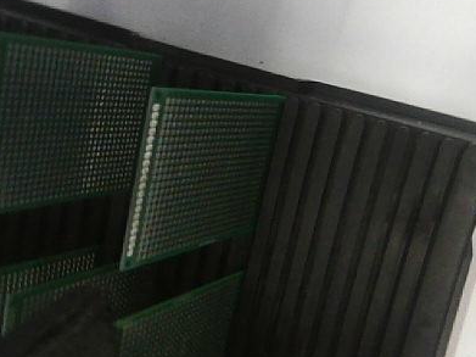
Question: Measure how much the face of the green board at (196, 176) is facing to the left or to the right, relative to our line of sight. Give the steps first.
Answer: Normal (right, down, forward): x=0.81, y=0.29, z=-0.51
Result: To the right by 54°.

